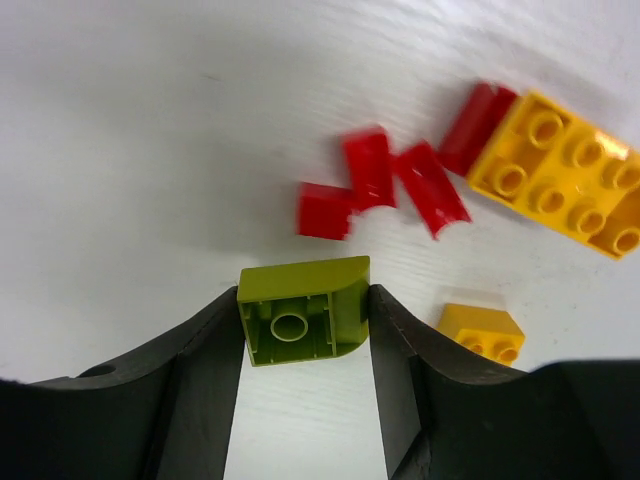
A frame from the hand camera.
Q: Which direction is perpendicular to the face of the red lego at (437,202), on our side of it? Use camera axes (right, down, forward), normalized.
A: (-0.05, 0.23, -0.97)
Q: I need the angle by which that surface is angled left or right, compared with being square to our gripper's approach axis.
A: Left by 3°.
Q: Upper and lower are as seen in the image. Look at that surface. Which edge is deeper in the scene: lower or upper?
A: Lower.
